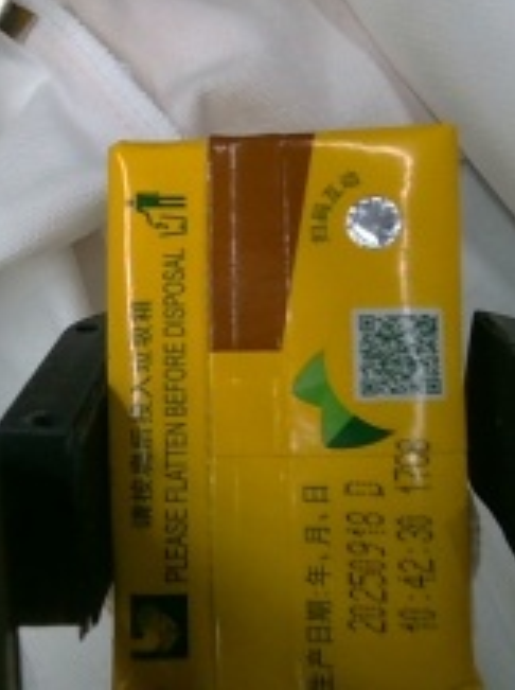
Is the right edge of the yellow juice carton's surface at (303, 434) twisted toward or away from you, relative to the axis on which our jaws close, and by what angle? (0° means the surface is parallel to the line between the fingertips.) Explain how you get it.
Normal (right, down, forward): x=-0.05, y=0.00, z=-1.00
Line between the fingertips: x=1.00, y=0.00, z=0.04
Result: 5° toward
